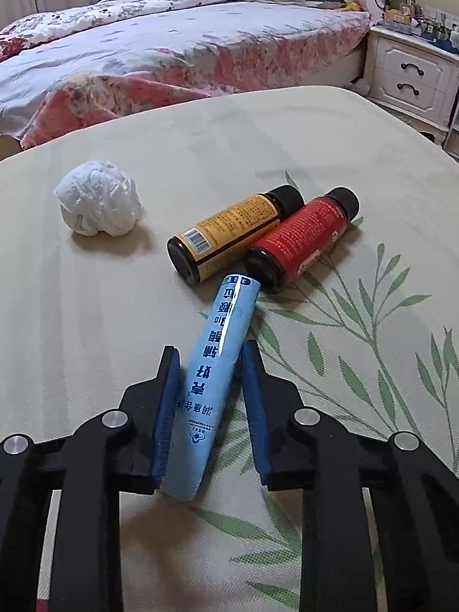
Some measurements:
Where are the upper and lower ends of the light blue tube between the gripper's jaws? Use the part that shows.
(240, 274) and (174, 499)
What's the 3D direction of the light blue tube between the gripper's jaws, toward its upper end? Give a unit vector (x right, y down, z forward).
x=0.23, y=-0.84, z=0.49
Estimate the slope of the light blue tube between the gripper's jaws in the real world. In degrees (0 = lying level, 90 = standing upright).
3 degrees
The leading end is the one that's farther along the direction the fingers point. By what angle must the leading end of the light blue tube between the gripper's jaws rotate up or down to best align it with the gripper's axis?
turn it 40 degrees down
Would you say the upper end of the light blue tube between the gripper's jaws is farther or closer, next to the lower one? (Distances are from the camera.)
farther
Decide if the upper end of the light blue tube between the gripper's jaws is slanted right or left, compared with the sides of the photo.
right
